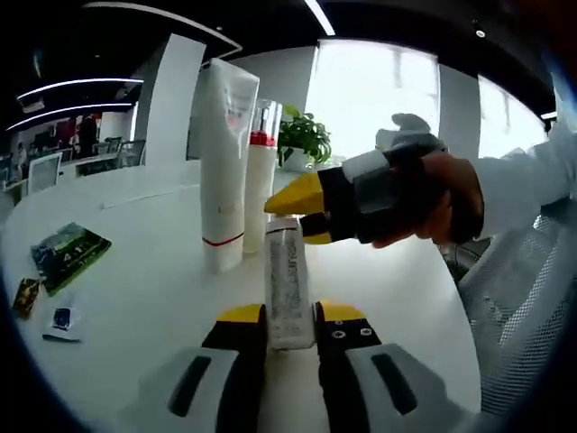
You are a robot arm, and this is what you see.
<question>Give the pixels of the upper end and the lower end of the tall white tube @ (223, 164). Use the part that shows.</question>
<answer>(235, 59) and (226, 271)</answer>
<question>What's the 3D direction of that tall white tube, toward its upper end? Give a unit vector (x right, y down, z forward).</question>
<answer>(0.09, -0.94, -0.33)</answer>
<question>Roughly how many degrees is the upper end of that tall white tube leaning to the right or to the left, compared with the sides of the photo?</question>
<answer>right by 2°</answer>
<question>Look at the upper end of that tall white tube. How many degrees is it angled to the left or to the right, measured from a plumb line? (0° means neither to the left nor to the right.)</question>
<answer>left by 2°</answer>
